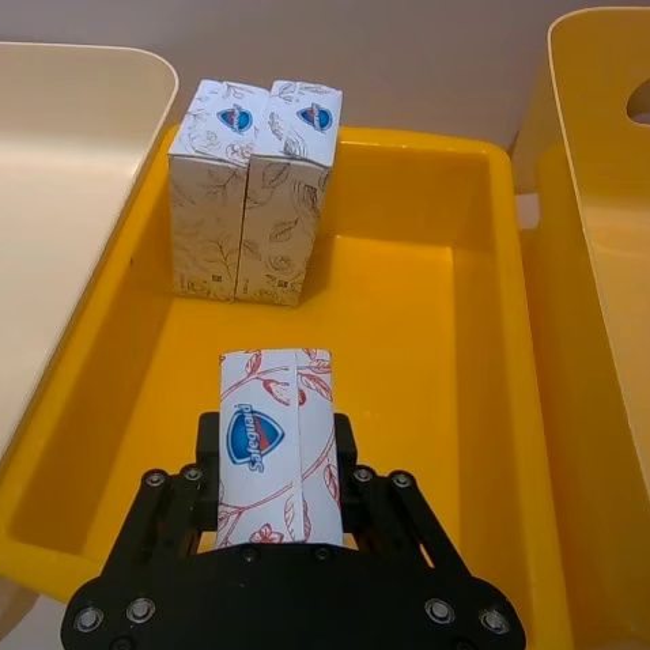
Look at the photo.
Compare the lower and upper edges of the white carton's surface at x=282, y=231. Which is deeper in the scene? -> Lower.
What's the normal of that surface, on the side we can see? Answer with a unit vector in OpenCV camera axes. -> [-0.06, 0.79, -0.61]
